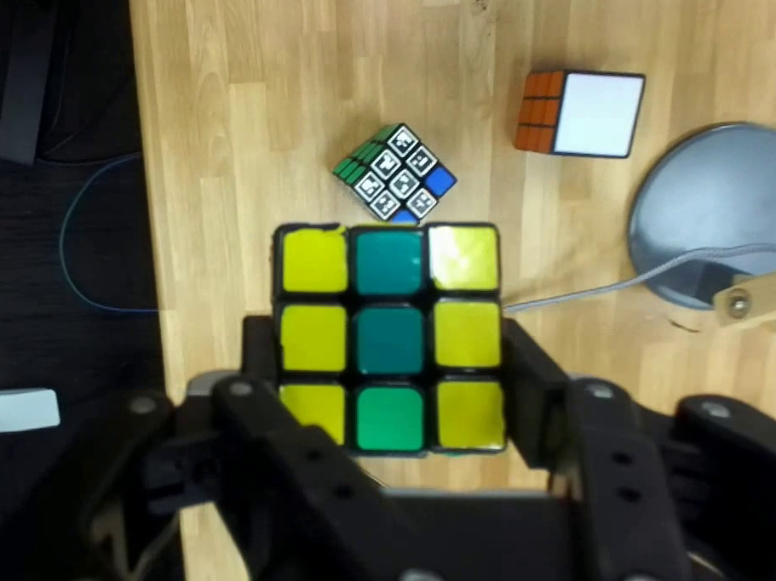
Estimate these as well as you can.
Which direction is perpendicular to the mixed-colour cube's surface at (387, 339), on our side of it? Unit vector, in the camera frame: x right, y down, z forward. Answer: [0.20, -0.09, -0.98]
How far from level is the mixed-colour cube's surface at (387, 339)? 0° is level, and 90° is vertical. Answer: 21°
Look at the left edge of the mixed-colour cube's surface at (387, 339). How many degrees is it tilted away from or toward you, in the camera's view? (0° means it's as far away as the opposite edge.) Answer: toward me by 12°
